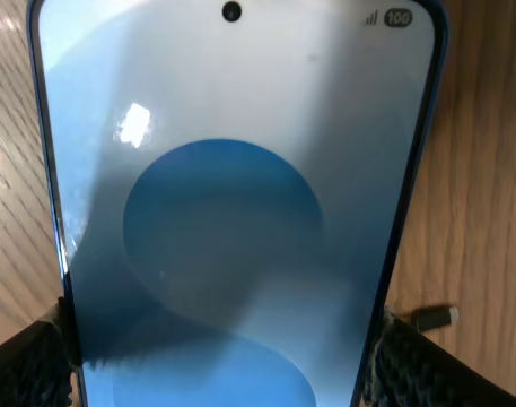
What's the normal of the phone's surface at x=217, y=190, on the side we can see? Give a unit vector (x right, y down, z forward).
(0.05, 0.36, -0.93)
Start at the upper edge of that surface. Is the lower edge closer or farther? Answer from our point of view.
farther
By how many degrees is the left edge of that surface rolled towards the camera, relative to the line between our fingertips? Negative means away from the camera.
-2
